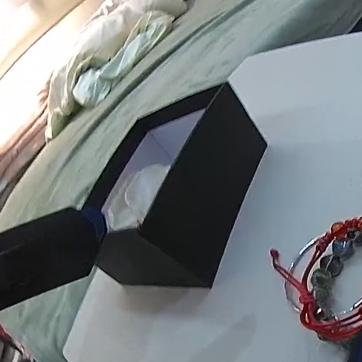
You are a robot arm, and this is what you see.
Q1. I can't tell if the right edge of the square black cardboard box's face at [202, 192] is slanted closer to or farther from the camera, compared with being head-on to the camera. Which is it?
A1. Farther.

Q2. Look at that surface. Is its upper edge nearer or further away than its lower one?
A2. Further away.

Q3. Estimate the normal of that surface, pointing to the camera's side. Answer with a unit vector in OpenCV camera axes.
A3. x=0.64, y=-0.13, z=-0.76

